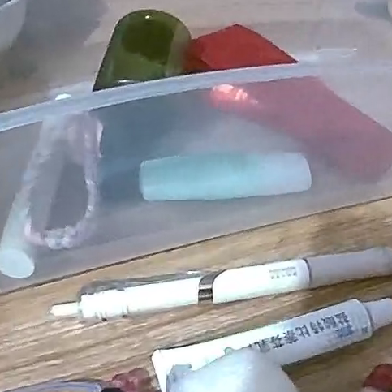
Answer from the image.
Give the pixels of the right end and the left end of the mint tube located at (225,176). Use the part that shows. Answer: (311,172) and (139,183)
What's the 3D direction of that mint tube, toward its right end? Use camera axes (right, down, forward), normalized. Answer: x=0.92, y=-0.08, z=0.38
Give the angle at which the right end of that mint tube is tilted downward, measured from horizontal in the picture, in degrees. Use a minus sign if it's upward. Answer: -4
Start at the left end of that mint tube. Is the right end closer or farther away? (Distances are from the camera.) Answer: farther away
